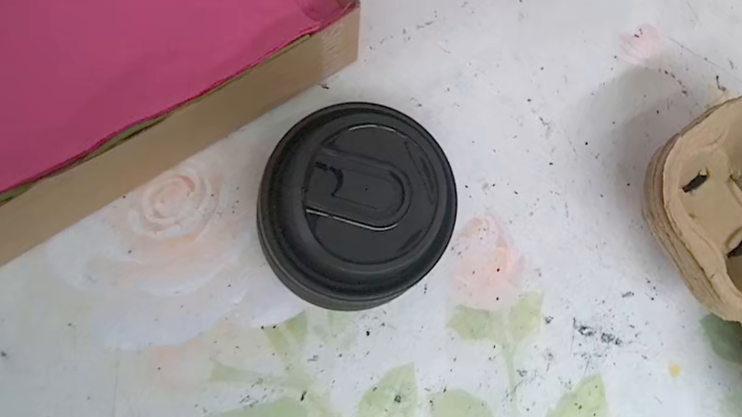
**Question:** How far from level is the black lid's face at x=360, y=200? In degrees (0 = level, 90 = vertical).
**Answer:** 2 degrees

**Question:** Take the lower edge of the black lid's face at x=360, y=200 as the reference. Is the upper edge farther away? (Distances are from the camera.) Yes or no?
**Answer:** yes

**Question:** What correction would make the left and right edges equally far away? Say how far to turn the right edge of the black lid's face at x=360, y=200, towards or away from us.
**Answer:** turn it 3 degrees towards us

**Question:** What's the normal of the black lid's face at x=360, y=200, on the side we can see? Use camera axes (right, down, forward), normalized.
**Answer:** [0.06, -0.26, -0.97]

